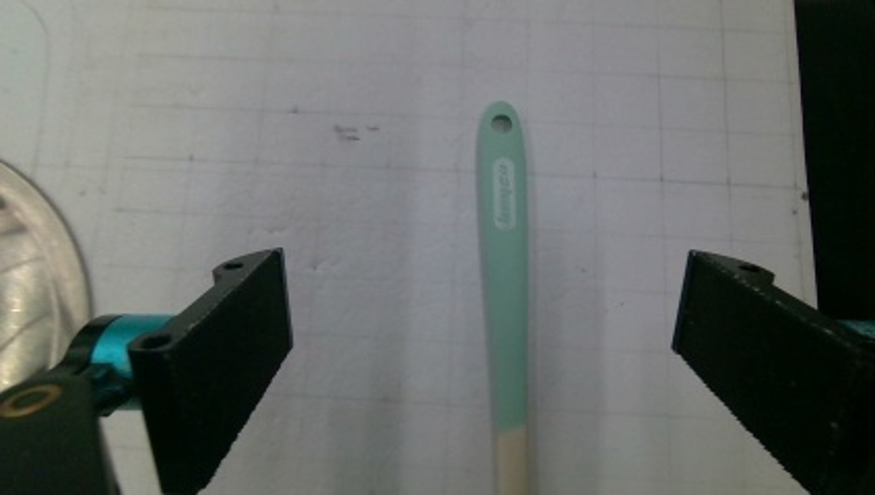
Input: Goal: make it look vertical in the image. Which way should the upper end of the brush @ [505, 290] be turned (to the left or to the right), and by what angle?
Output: Turn it 3° right
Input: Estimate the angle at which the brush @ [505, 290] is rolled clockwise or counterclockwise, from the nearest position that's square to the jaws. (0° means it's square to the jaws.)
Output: 2° CCW
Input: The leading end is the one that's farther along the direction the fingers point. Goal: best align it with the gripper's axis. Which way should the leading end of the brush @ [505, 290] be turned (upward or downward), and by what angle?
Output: Turn it 64° down
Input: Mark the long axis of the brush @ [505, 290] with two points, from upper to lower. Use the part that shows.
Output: [496, 102] and [514, 494]
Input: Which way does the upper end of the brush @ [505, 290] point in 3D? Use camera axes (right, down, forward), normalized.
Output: (-0.03, -0.99, 0.14)
